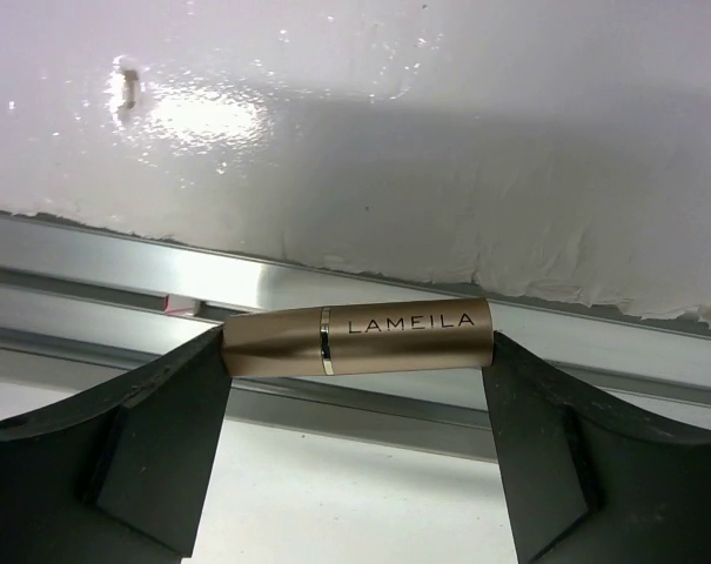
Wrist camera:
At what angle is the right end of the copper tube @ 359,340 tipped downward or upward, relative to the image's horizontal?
3° upward.
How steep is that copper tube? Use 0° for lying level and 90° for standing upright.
4°.
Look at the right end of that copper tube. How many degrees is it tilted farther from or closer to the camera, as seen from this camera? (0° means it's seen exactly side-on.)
5° closer to the camera.
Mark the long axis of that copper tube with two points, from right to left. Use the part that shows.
492,334 and 222,346
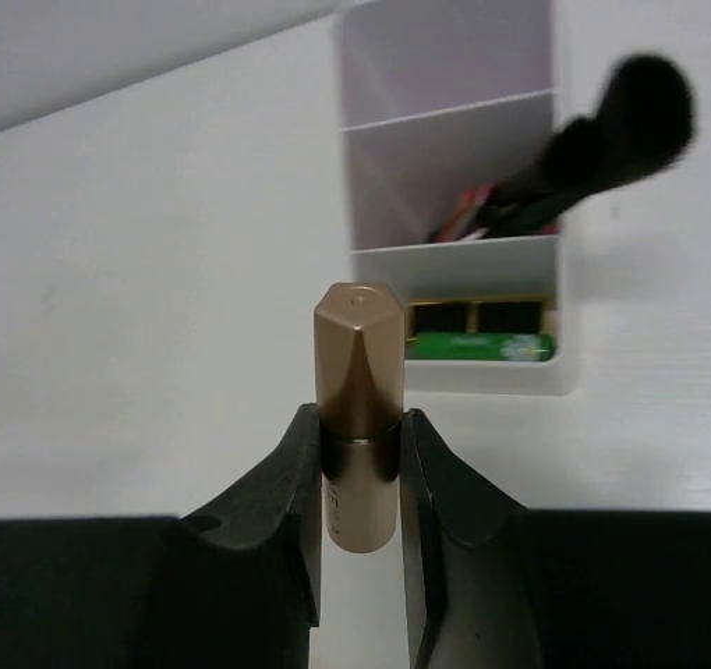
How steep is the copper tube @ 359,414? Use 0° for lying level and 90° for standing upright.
44°.
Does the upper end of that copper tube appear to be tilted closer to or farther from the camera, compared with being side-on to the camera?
Closer to the camera.
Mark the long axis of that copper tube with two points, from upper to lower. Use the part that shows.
355,282 and 364,552
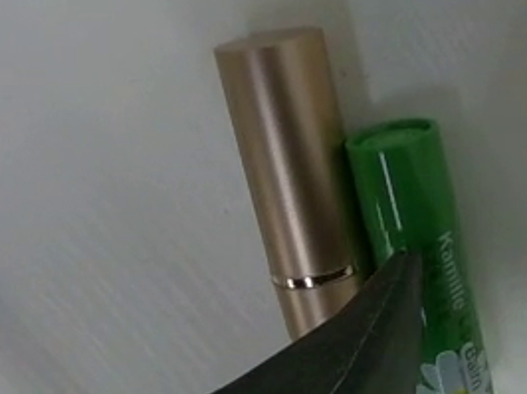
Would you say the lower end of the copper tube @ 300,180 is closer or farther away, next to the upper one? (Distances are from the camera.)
Farther away.
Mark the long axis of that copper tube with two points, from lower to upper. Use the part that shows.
332,328 and 268,32
